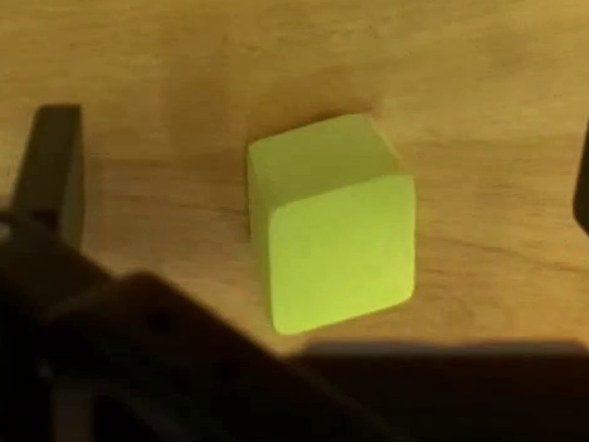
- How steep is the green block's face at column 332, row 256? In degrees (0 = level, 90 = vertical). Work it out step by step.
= Normal (right, down, forward): [0.25, 0.42, -0.87]
Up: [0.22, 0.44, -0.87]
Result: 2°
